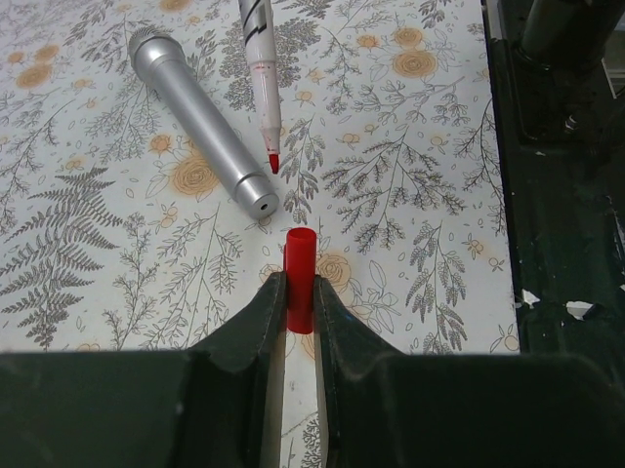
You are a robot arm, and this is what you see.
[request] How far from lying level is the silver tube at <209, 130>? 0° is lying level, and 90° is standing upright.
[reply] 4°
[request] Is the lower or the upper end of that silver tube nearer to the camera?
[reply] the lower end
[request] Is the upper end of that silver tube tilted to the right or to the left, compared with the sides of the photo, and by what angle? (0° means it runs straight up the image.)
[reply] to the left by 35°
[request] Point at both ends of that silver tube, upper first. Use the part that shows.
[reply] <138, 29> and <268, 215>
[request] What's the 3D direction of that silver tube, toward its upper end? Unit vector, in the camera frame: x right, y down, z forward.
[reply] x=-0.55, y=-0.73, z=0.42
